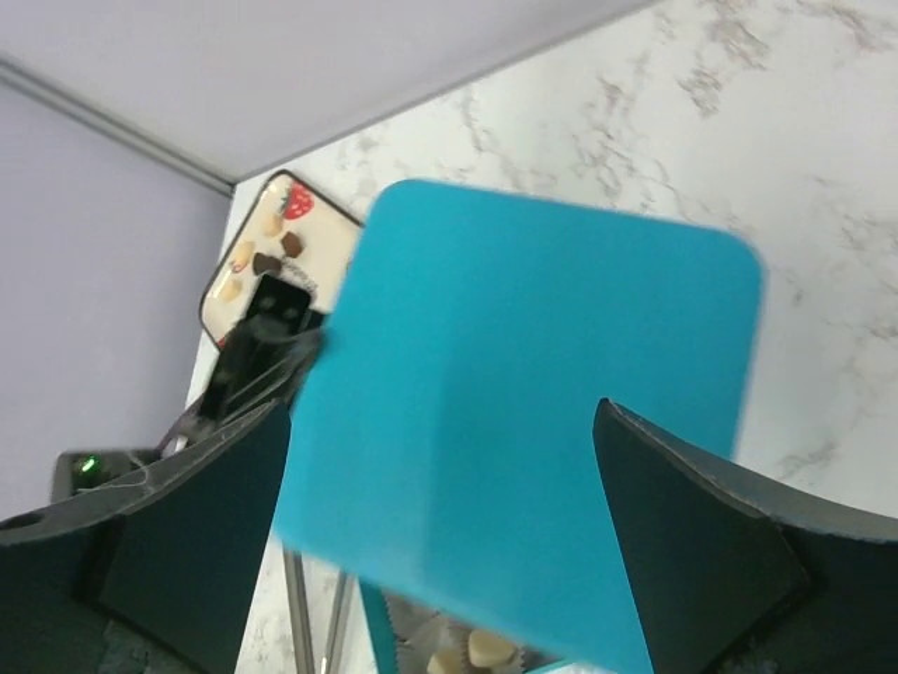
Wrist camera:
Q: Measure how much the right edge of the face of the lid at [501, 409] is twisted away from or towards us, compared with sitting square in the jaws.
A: 15° towards
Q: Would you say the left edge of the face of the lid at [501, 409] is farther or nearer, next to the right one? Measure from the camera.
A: Farther
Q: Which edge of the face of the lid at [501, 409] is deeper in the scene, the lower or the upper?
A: Upper
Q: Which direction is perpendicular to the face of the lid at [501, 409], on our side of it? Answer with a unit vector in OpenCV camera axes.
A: (-0.25, -0.30, -0.92)
